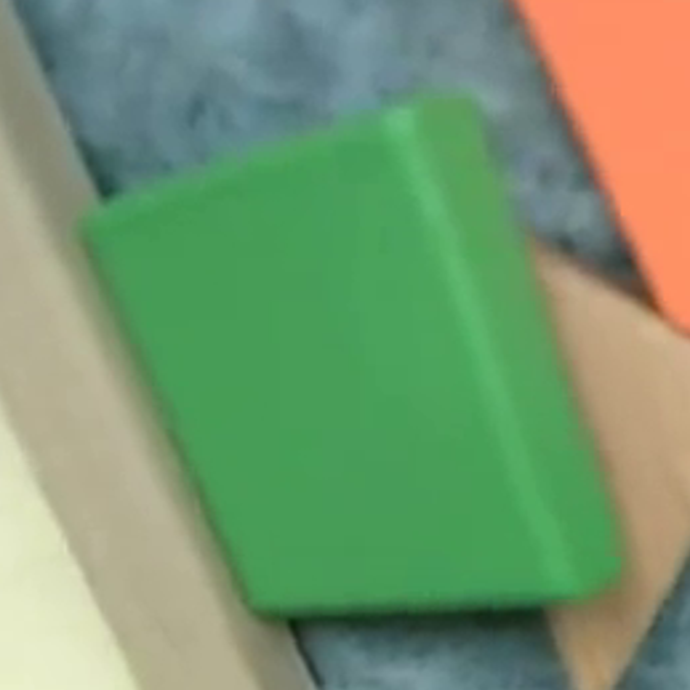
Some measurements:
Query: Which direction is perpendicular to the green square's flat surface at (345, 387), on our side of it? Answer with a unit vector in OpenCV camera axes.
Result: x=-0.64, y=0.29, z=-0.71
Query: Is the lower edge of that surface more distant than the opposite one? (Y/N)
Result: Y
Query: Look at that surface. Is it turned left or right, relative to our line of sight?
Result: Left.
